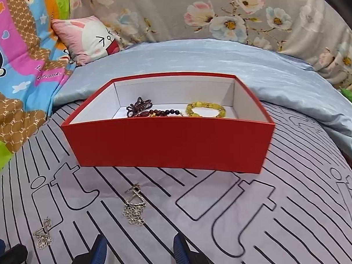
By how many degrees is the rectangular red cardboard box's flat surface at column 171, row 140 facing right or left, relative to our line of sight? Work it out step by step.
Normal (right, down, forward): x=-0.07, y=0.56, z=-0.83
Result: left by 7°

